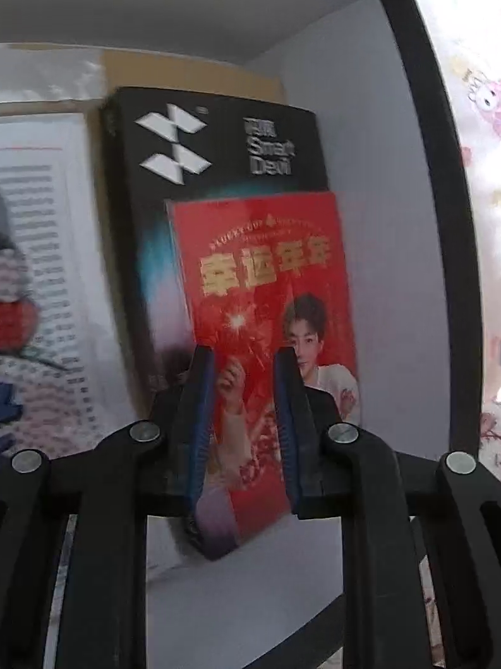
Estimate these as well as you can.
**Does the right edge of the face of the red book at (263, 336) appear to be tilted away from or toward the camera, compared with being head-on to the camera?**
away

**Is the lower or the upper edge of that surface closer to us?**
upper

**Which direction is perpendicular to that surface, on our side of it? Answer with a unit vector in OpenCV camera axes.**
[0.66, 0.10, -0.74]

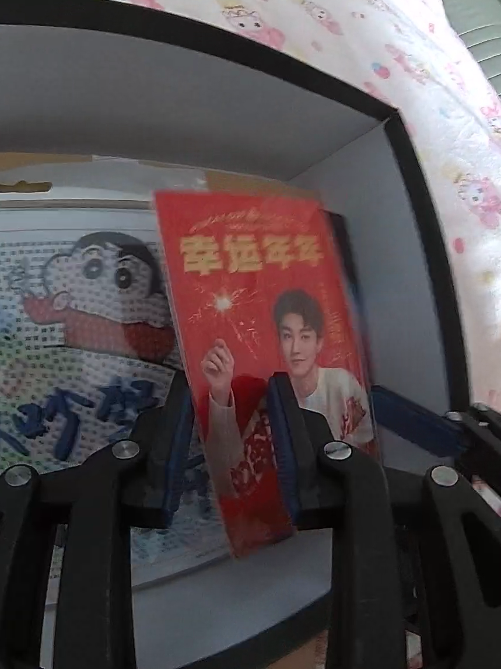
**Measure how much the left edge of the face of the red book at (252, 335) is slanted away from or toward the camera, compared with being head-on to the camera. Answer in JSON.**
{"direction": "toward", "degrees": 33}

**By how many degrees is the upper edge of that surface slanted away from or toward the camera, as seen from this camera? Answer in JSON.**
{"direction": "away", "degrees": 3}

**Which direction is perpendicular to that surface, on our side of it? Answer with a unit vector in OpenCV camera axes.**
[0.54, -0.05, -0.84]

